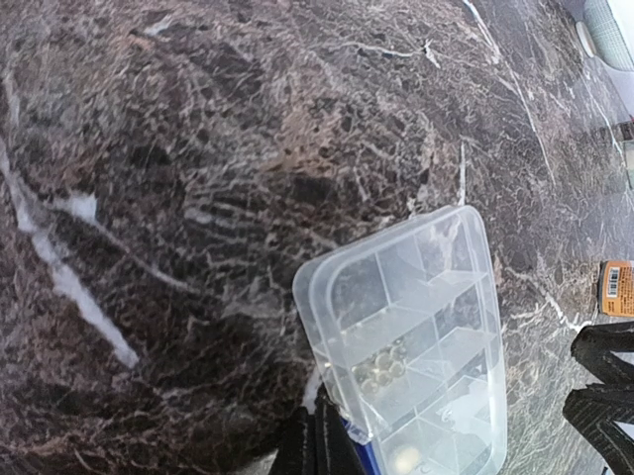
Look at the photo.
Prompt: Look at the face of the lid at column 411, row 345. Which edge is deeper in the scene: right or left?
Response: The right edge

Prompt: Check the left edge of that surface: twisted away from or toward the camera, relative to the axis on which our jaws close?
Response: Toward the camera

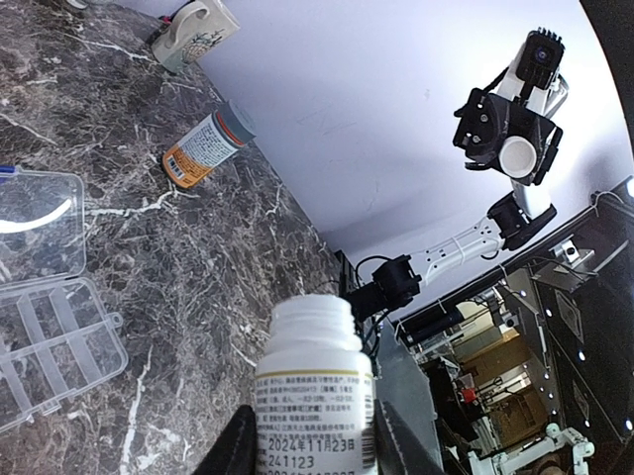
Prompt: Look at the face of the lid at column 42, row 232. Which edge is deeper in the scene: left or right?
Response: The right edge

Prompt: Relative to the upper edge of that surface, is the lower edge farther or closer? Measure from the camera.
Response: Closer

